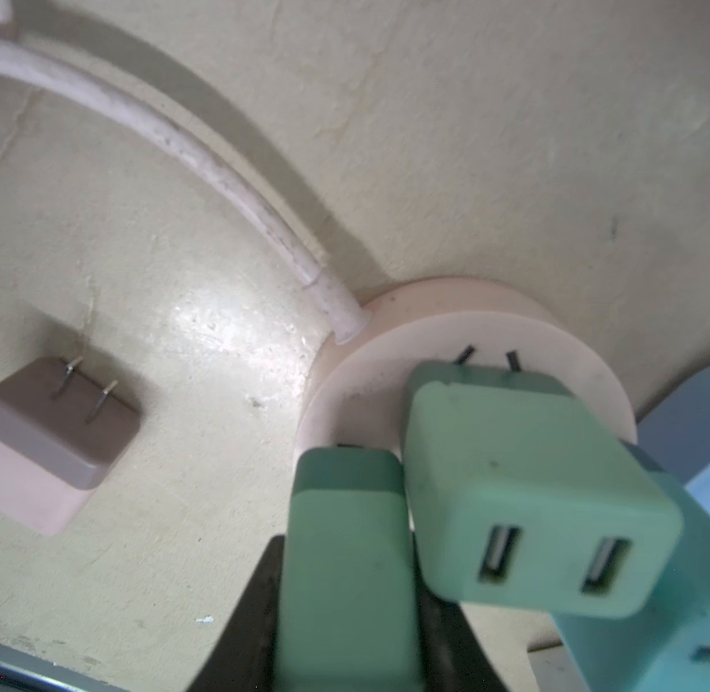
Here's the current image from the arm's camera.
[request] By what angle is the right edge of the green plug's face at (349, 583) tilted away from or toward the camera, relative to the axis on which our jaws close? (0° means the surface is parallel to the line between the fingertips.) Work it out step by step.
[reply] Normal (right, down, forward): x=0.03, y=-0.82, z=-0.57
Line between the fingertips: x=1.00, y=0.00, z=0.04
Result: 0 deg
